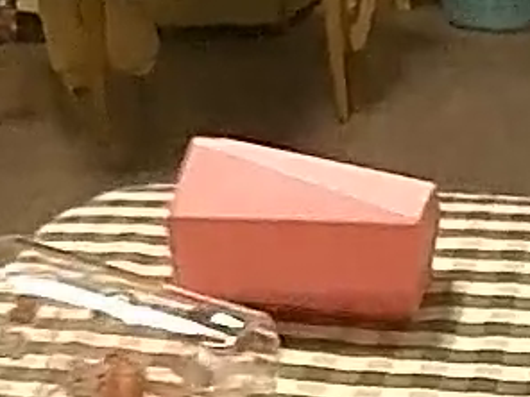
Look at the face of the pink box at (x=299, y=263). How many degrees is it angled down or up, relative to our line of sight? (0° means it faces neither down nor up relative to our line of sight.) down by 21°
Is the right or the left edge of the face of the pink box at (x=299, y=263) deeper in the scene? left
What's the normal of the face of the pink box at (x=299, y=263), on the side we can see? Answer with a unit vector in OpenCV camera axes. (-0.17, 0.30, -0.94)
